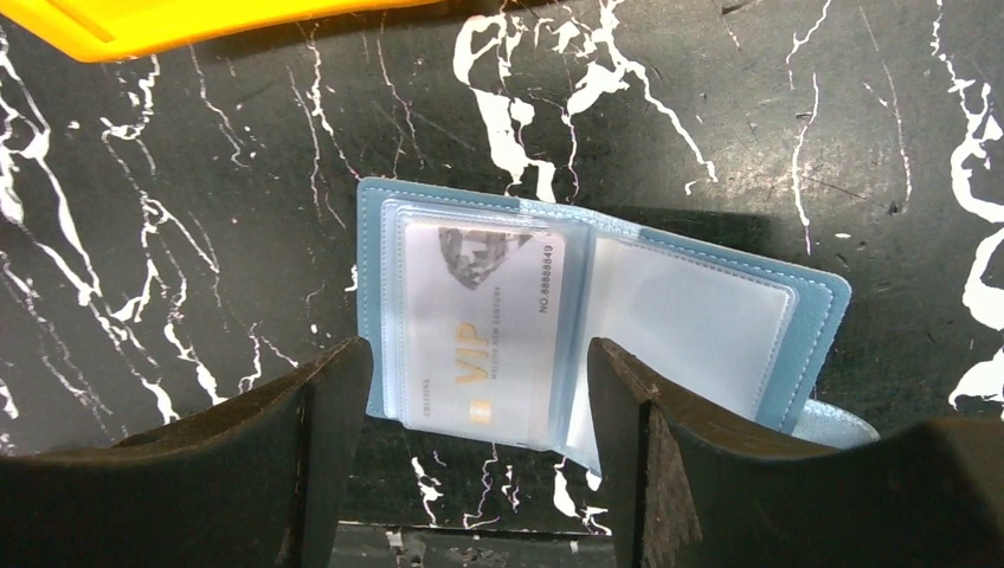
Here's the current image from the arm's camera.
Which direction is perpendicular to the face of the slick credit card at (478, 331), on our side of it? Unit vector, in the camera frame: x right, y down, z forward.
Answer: (-0.18, 0.41, -0.90)
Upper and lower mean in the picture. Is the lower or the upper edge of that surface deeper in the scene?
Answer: lower
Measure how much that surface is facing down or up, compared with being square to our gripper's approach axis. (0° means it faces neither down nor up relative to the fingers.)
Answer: up by 25°
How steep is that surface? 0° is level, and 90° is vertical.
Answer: 1°
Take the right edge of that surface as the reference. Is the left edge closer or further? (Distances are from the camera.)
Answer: further
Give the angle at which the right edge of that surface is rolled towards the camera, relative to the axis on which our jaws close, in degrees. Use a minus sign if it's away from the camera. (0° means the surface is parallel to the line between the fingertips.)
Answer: 11
